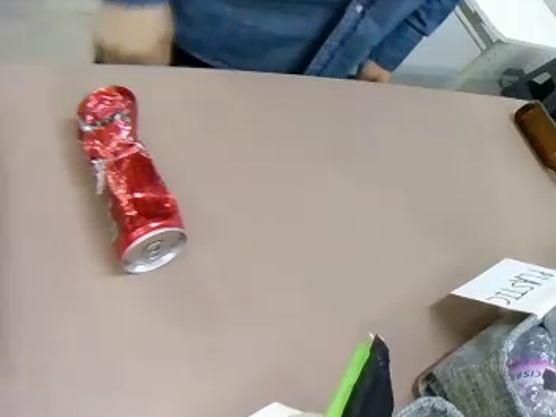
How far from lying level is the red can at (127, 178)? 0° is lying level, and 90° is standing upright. 1 degree
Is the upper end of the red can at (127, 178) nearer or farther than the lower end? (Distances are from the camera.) Farther
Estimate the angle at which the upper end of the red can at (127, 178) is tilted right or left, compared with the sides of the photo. Left by 19 degrees
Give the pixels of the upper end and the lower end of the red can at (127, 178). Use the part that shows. (99, 89) and (160, 266)
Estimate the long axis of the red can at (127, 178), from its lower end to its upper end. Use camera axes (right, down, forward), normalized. [-0.43, -0.84, 0.33]
